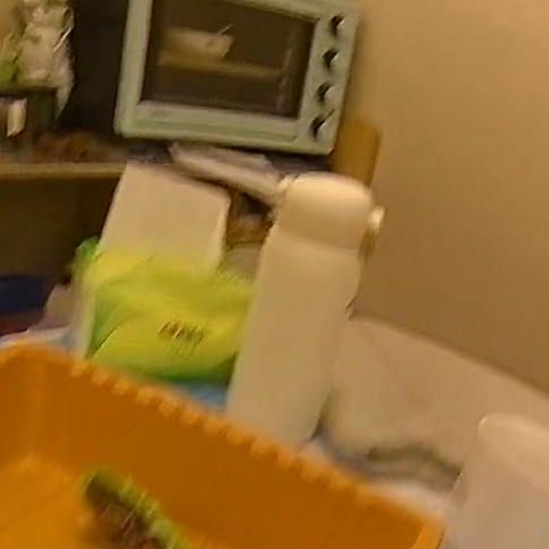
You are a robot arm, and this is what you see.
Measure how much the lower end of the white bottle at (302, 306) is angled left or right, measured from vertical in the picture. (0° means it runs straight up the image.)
left by 13 degrees

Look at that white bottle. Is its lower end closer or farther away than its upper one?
farther away

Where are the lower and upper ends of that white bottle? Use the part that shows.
(269, 439) and (331, 173)

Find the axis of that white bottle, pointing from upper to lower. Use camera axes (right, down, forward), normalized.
[-0.22, 0.94, 0.27]

